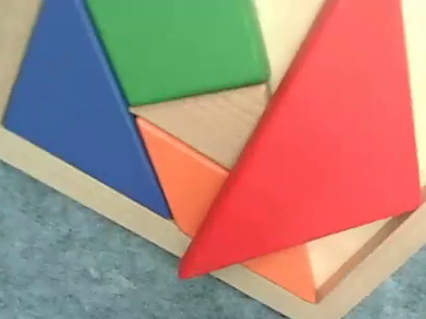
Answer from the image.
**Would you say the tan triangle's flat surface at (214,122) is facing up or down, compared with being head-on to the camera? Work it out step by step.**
Normal (right, down, forward): (-0.17, 0.45, -0.88)
Result: down

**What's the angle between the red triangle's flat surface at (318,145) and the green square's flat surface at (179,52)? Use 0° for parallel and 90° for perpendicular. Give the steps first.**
Normal (right, down, forward): (-0.10, 0.41, -0.91)
Other normal: (-0.22, 0.43, -0.88)
Result: 7 deg

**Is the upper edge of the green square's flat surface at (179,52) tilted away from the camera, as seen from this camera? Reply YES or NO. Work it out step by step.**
Normal (right, down, forward): (-0.22, 0.43, -0.88)
Result: NO

